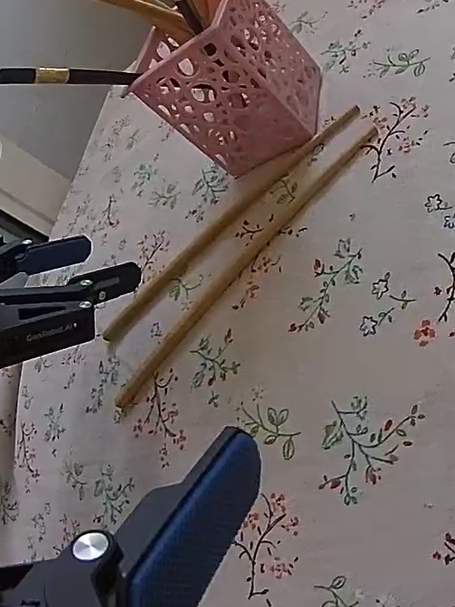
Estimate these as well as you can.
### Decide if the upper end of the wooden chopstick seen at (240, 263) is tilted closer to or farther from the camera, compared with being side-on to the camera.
Closer

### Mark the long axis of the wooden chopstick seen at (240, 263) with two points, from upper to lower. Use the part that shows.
(376, 128) and (117, 407)

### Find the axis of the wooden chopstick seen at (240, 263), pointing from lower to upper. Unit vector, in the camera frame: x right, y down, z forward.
(0.66, -0.69, -0.32)

